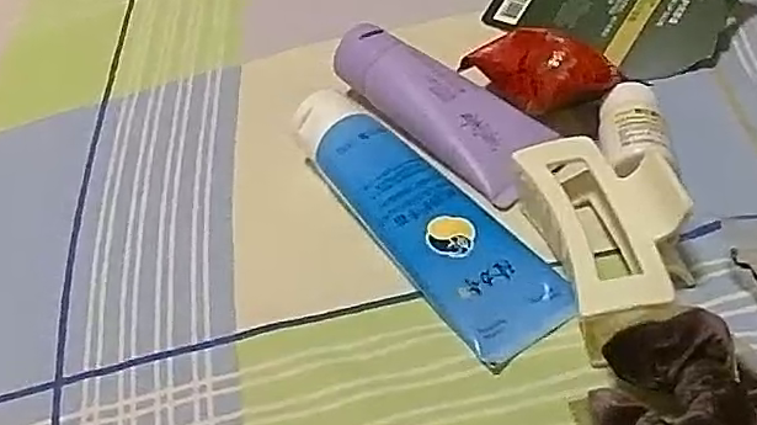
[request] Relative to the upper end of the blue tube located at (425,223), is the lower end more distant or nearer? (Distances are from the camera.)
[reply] Nearer.
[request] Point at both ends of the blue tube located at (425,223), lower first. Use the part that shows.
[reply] (546,344) and (306,102)
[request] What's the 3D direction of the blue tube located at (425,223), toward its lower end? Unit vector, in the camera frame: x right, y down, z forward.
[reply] x=0.60, y=0.62, z=-0.51
